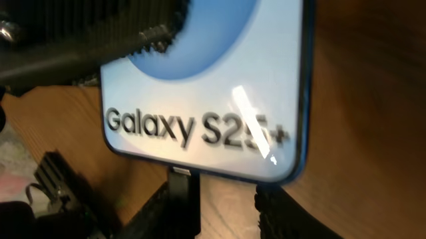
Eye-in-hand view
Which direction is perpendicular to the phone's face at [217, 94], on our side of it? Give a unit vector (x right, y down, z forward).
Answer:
x=-0.44, y=0.09, z=-0.89
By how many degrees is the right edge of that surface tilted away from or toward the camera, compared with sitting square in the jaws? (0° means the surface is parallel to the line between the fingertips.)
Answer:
toward by 26°
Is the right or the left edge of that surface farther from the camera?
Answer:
left
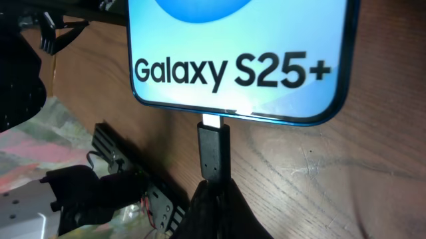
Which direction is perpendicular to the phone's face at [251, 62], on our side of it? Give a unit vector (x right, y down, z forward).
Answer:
x=-0.48, y=0.20, z=-0.85
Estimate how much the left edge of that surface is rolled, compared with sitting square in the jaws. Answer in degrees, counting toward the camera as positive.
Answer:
-29
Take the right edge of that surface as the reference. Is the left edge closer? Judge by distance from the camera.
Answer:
no
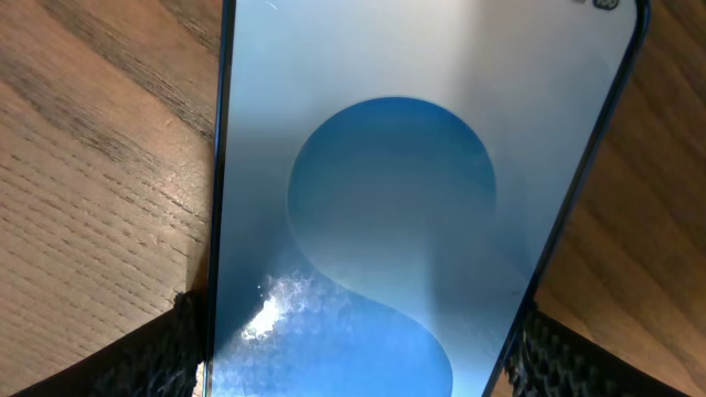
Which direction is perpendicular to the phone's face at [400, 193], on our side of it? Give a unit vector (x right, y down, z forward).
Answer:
x=-0.01, y=0.31, z=-0.95
